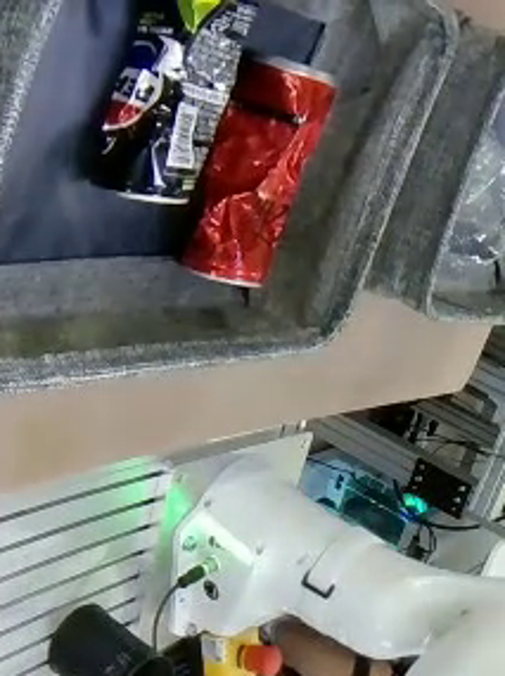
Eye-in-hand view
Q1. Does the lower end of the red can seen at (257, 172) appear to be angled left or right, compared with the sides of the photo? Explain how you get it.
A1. Ends: lower (224, 282); upper (295, 63)
Result: Left.

